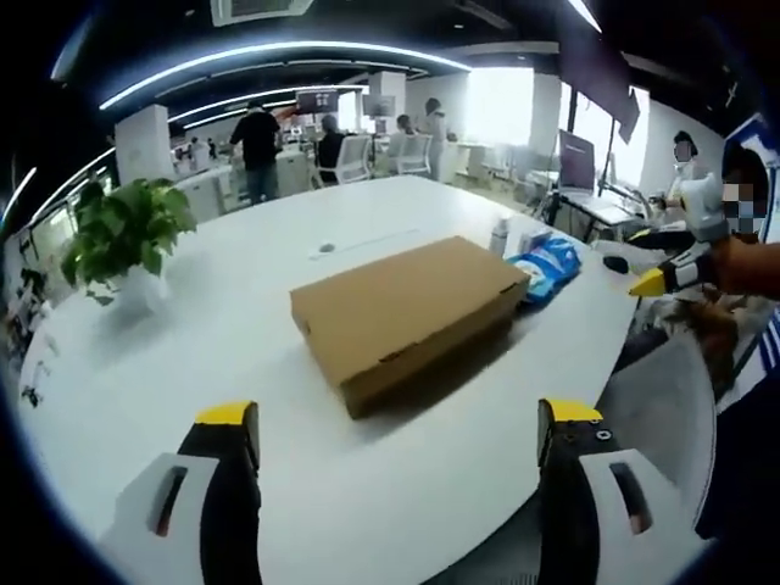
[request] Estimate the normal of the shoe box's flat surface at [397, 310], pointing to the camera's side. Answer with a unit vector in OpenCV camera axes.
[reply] x=-0.01, y=-0.78, z=-0.62
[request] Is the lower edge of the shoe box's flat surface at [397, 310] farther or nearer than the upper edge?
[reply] Nearer
